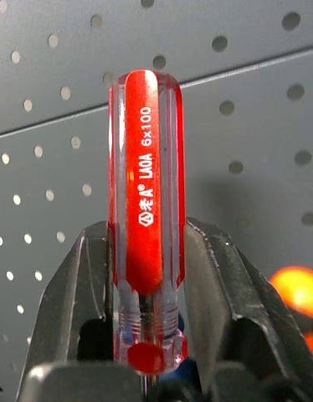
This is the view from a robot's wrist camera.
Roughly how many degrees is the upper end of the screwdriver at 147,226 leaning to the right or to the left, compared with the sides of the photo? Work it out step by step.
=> Ends: upper 144,70; lower 150,394
Result: 1° to the left.
